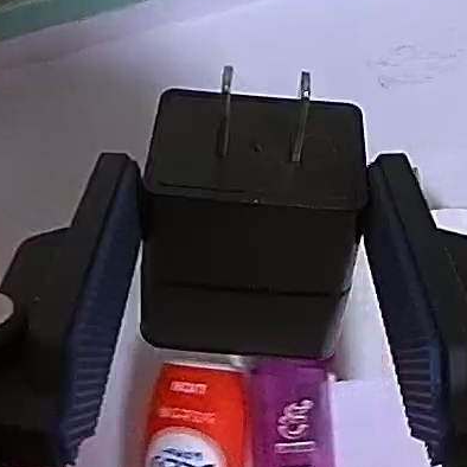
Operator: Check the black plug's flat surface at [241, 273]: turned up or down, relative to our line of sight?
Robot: Down
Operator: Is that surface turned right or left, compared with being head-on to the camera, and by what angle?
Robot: 6° left
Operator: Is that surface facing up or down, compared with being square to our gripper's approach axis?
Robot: Down
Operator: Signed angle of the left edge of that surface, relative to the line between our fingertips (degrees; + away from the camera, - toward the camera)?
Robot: 4
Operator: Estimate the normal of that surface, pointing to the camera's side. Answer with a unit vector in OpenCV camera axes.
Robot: (-0.07, 0.75, -0.65)
